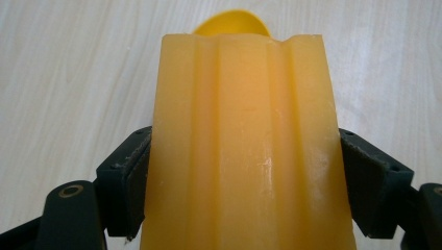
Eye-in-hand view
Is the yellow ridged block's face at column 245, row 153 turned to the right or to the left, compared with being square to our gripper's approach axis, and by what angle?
0 degrees.

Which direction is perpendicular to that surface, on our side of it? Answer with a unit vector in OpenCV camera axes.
x=0.00, y=-0.24, z=-0.97

